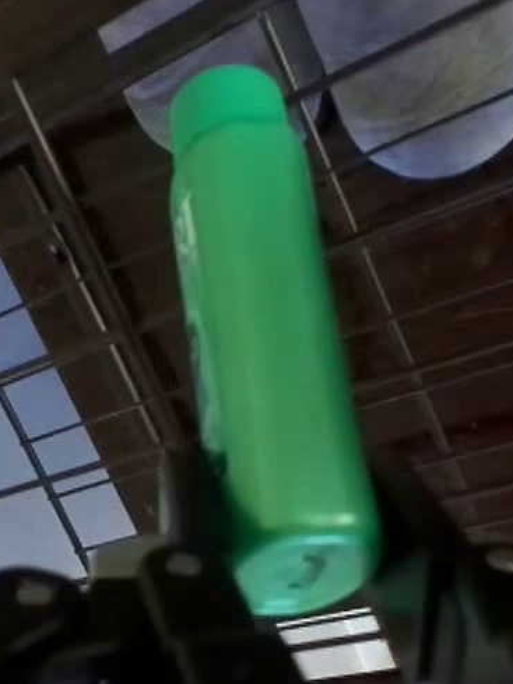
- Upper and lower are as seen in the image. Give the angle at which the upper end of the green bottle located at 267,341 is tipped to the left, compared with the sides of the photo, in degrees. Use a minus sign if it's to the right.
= 10
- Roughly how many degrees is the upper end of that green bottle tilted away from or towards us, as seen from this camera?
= Away from us by 31°
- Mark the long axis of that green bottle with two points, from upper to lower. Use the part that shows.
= 218,67 and 315,612
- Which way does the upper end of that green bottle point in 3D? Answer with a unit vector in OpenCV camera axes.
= [-0.15, -0.86, 0.48]
